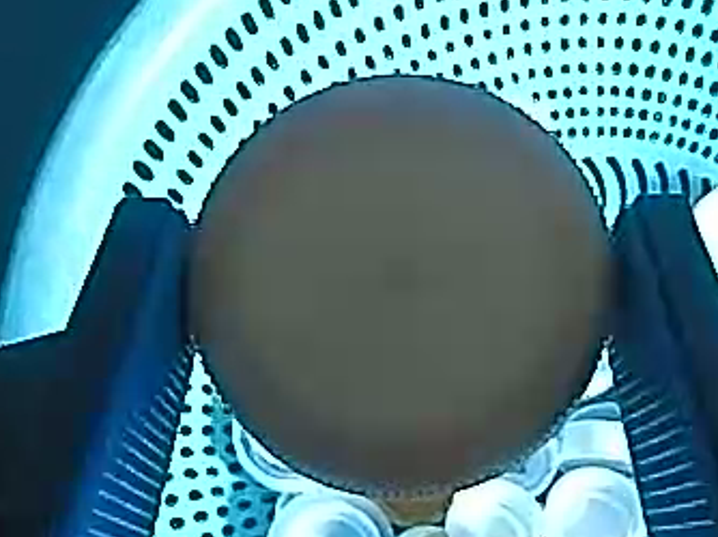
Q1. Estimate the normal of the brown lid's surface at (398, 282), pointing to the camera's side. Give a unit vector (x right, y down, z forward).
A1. (-0.05, -0.11, -0.99)

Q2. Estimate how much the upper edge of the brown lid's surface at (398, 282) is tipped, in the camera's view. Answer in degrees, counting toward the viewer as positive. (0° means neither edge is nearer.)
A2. -6

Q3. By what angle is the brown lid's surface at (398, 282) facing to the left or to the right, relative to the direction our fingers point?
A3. 3° to the left.

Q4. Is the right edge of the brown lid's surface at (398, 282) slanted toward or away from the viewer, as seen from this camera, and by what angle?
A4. 1° toward the viewer.

